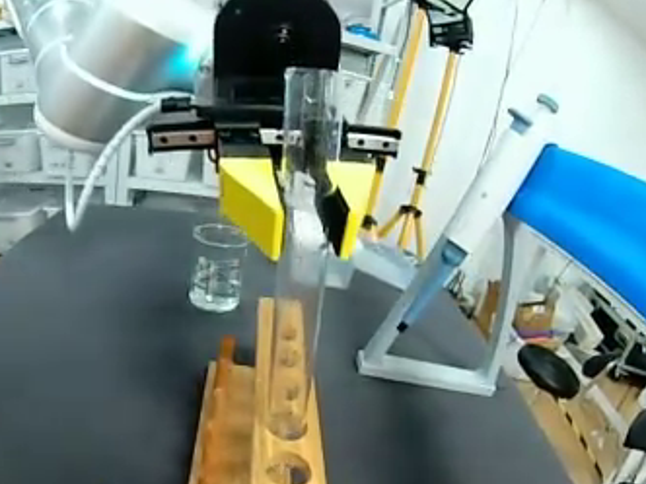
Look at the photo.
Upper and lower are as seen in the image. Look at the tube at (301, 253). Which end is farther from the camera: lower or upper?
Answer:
lower
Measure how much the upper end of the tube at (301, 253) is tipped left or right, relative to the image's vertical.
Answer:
4° right
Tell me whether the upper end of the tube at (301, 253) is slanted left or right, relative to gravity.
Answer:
left
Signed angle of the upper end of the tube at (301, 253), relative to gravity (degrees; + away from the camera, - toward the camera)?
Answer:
0
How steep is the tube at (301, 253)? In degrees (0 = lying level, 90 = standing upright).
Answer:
82°
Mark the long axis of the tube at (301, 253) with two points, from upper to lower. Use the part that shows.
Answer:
(311, 69) and (286, 438)
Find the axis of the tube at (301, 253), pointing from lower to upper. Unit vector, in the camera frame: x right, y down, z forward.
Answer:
(0.09, -0.95, -0.31)
